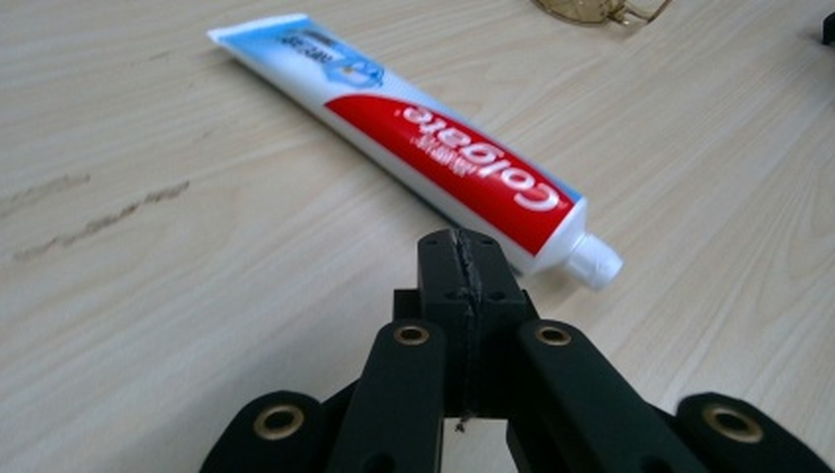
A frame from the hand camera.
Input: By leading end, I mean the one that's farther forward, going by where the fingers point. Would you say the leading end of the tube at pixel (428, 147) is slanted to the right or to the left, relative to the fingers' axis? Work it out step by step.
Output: Ends: left (223, 2); right (612, 280)
Axis, right to left (right, down, forward): [-0.74, -0.60, 0.31]
Fingers: [0.00, -0.30, 0.95]
Result: to the left
